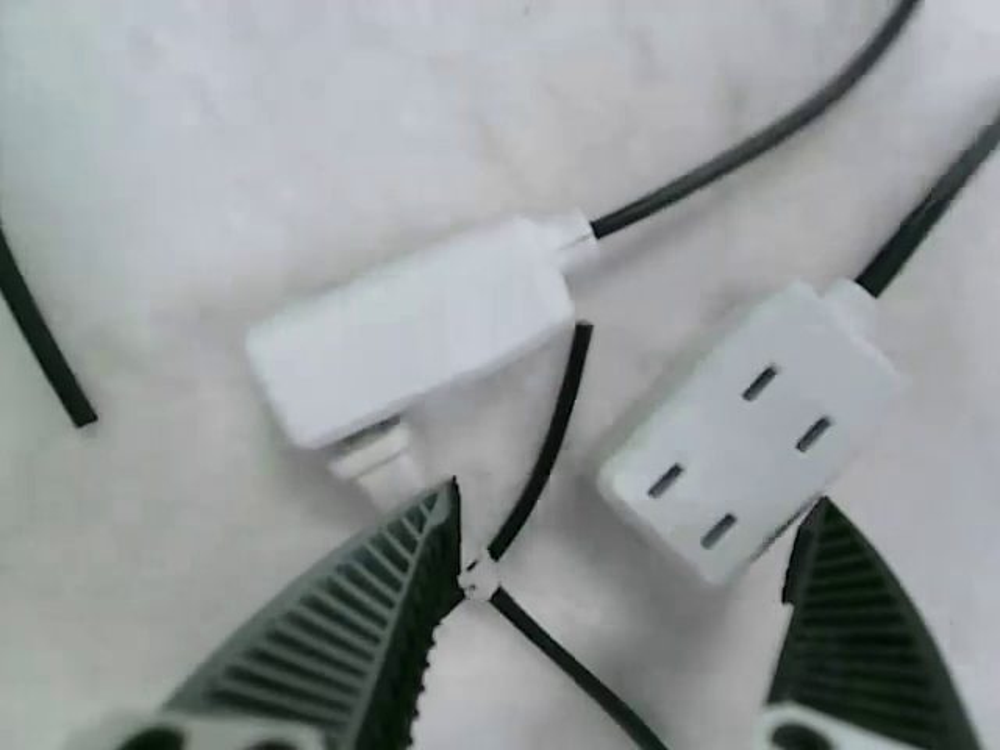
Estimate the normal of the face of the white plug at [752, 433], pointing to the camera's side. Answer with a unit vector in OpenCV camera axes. [-0.07, 0.10, -0.99]
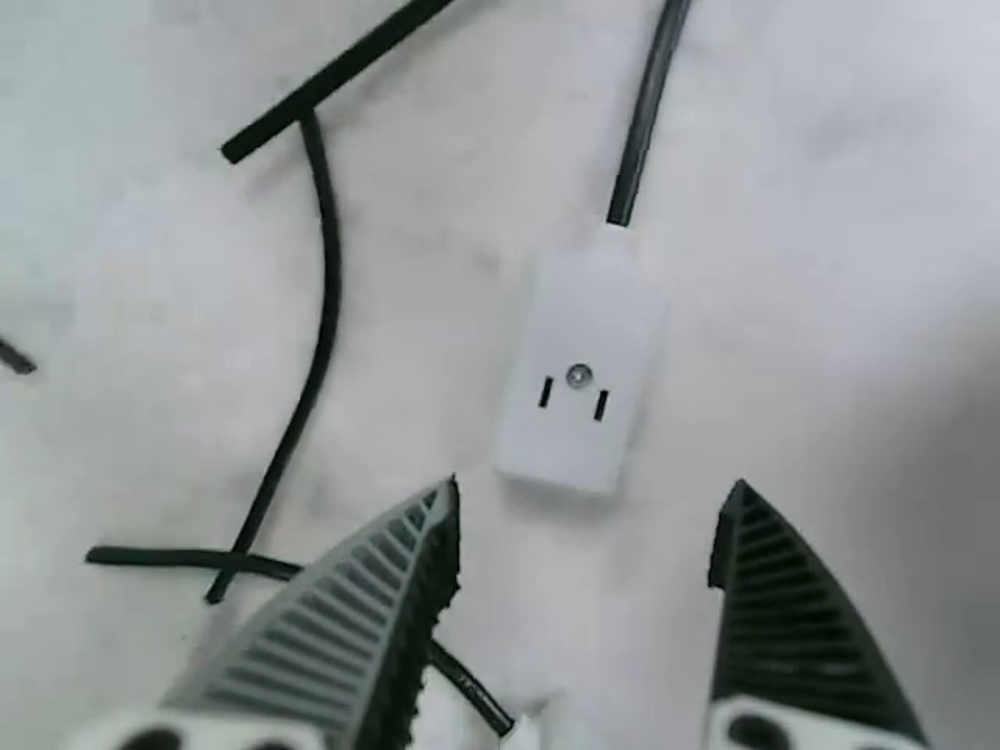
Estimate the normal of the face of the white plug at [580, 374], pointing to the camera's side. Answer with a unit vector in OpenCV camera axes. [-0.10, 0.22, -0.97]
